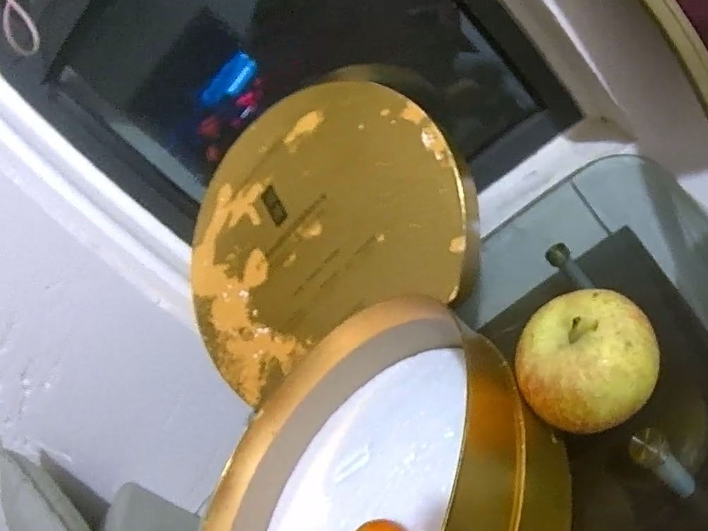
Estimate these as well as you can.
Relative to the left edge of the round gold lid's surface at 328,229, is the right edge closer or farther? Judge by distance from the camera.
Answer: Closer
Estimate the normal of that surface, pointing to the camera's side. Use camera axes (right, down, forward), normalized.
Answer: [-0.54, -0.05, -0.84]
